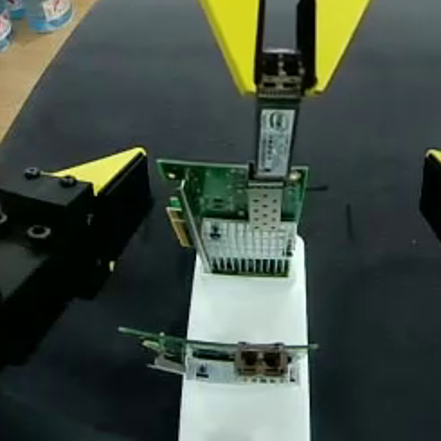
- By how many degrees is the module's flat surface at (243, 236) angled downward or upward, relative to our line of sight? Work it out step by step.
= Normal (right, down, forward): [-0.11, 0.88, -0.46]
Result: 64 degrees downward.
